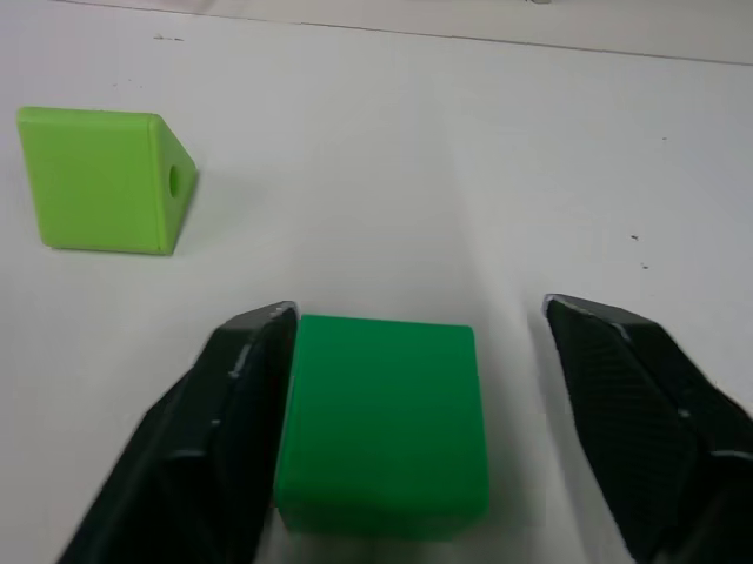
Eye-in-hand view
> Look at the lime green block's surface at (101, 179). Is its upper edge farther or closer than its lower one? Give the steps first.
Normal (right, down, forward): x=0.15, y=0.54, z=-0.83
Result: Closer.
